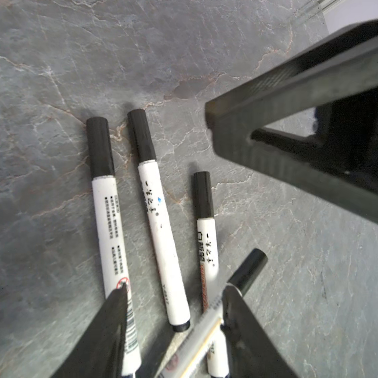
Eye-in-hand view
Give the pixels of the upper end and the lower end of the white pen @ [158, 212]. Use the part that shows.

[137, 109] and [182, 331]

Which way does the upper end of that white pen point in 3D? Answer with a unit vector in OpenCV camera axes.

x=-0.23, y=-0.97, z=0.03

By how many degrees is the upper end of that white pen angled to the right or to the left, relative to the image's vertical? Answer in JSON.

{"direction": "left", "degrees": 12}

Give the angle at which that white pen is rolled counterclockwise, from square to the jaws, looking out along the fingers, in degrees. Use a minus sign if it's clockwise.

15

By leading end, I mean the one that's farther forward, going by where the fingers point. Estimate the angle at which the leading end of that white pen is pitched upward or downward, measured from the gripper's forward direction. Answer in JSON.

{"direction": "up", "degrees": 57}

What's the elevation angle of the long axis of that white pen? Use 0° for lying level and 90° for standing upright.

2 degrees

